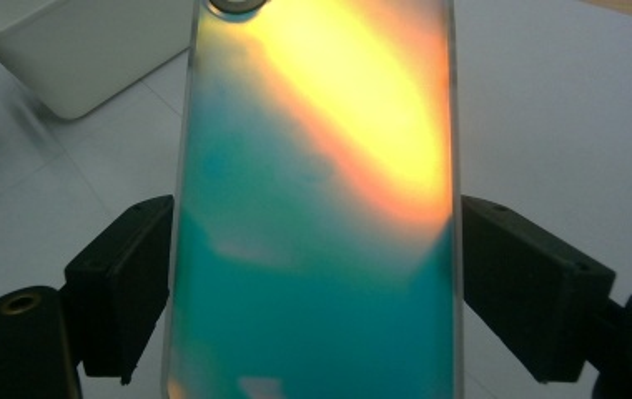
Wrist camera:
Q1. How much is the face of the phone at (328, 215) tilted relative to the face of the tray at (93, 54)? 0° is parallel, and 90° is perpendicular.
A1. 72°

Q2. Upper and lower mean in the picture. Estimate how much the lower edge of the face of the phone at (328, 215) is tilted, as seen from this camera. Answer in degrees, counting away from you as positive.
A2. -3

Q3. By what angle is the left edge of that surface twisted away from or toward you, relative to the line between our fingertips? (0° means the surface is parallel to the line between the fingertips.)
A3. 4° away

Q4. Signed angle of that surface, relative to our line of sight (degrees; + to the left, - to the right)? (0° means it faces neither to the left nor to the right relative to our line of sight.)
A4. -4

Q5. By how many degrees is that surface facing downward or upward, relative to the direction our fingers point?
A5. 24° up

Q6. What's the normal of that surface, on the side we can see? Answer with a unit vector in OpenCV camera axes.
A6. (0.04, -0.10, -0.99)

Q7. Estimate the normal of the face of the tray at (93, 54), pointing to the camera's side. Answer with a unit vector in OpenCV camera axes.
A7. (0.66, 0.66, -0.36)

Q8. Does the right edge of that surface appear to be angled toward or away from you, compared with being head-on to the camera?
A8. Away

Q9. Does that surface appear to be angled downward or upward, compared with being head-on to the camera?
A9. Down

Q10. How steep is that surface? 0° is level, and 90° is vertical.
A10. 85°

